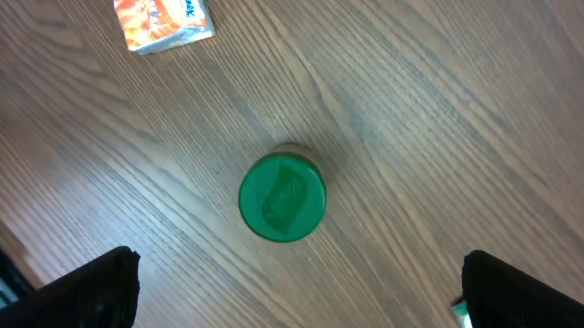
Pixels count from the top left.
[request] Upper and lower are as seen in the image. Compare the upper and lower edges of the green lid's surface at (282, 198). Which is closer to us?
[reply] The upper edge
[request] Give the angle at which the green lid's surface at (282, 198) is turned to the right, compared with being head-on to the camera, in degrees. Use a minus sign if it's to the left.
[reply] -4
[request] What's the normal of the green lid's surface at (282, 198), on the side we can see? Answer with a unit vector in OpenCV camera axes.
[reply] [-0.03, 0.19, -0.98]
